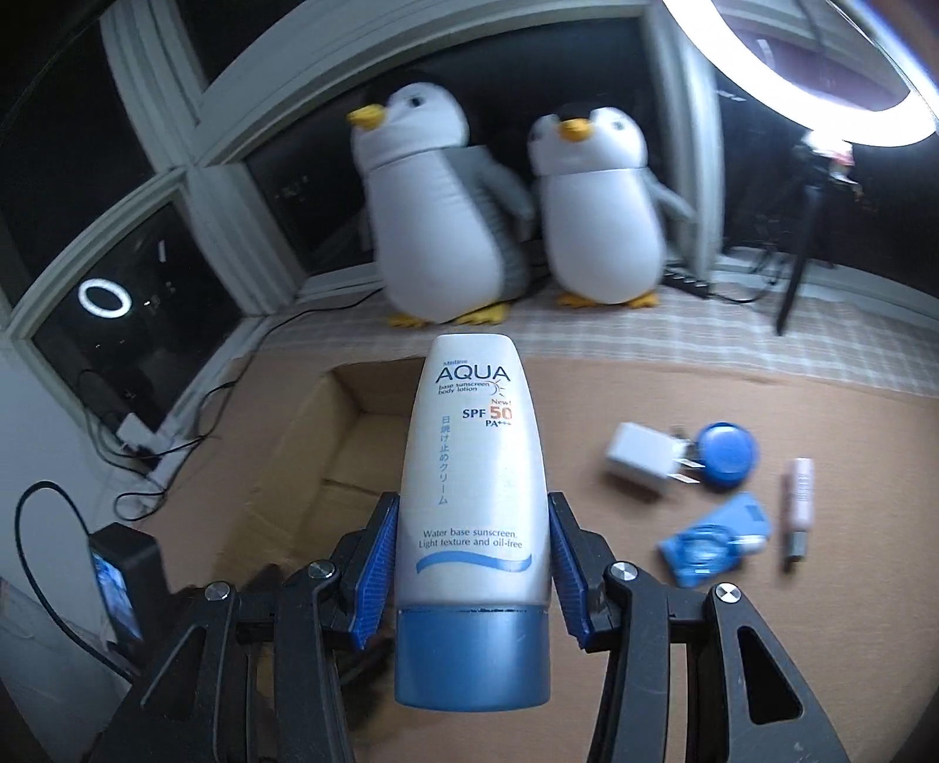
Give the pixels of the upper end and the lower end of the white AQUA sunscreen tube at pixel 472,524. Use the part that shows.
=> 473,333 and 471,711
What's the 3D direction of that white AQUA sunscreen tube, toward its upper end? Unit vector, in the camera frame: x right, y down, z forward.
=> x=0.01, y=-0.77, z=0.63
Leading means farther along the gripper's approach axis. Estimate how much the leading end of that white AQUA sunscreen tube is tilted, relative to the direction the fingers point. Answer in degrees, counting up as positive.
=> 40
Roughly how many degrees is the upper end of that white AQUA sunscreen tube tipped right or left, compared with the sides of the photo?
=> 0°
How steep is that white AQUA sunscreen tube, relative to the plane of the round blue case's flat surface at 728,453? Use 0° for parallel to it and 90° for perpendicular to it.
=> 3°
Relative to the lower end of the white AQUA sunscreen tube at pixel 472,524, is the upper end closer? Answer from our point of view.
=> no
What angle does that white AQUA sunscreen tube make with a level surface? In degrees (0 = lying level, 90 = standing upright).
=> 5°
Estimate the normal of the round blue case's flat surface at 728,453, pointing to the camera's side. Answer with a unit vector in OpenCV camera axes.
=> x=-0.26, y=-0.65, z=-0.71
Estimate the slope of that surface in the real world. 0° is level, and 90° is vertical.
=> 3°
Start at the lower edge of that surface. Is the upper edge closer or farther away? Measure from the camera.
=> farther away
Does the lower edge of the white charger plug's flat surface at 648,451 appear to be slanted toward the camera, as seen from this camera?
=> yes
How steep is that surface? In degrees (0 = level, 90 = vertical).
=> 2°
